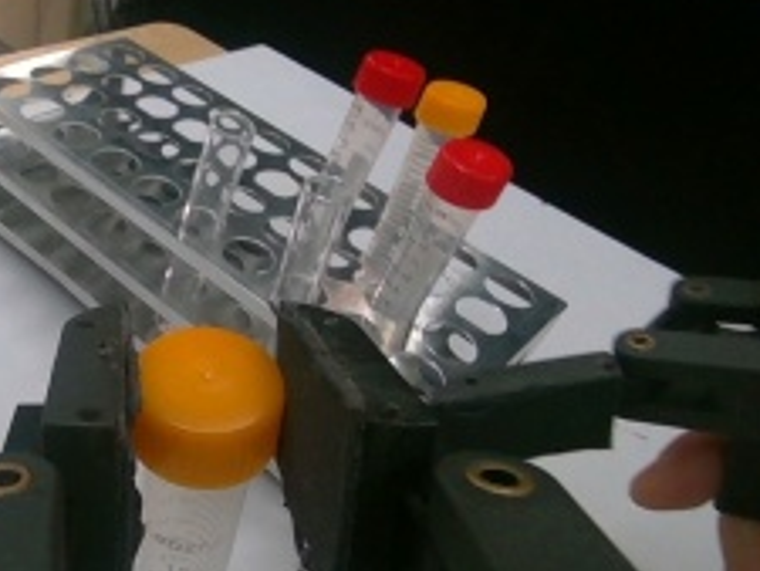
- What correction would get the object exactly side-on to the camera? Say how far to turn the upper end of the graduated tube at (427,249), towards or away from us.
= turn it away from us by 35°
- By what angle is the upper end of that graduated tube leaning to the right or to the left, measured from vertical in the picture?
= right by 29°
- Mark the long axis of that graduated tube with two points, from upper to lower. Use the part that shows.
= (486,143) and (372,346)
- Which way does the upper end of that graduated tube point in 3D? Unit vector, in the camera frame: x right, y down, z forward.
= (0.35, -0.71, -0.61)
